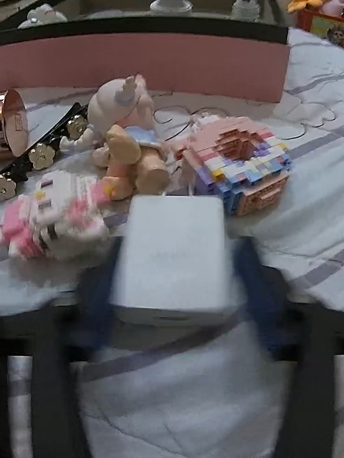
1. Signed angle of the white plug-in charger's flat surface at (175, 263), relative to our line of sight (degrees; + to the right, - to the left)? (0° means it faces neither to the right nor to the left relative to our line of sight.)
-2
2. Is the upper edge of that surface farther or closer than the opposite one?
farther
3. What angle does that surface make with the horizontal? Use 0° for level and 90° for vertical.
1 degree
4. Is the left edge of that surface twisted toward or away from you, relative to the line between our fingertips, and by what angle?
2 degrees away
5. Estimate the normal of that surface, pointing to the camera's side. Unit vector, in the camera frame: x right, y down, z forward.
(-0.05, -0.51, -0.86)
